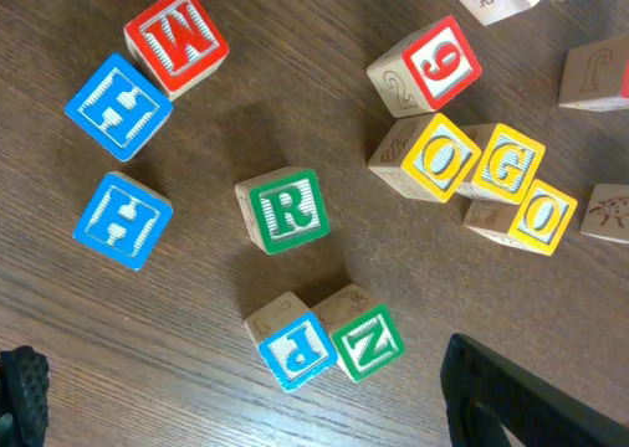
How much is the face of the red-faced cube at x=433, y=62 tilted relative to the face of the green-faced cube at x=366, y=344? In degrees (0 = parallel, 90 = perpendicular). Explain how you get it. Normal (right, down, forward): [0.36, 0.15, -0.92]
Other normal: [0.36, 0.15, -0.92]
Result: 0°
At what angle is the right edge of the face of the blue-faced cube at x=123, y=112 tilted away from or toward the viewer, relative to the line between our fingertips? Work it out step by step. Normal (right, down, forward): [0.38, 0.15, -0.91]
Line between the fingertips: [0.98, 0.01, 0.20]
Result: away by 11°
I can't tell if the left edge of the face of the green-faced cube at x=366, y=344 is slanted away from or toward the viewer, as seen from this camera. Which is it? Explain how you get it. Normal (right, down, forward): [0.36, 0.15, -0.92]
Result: toward
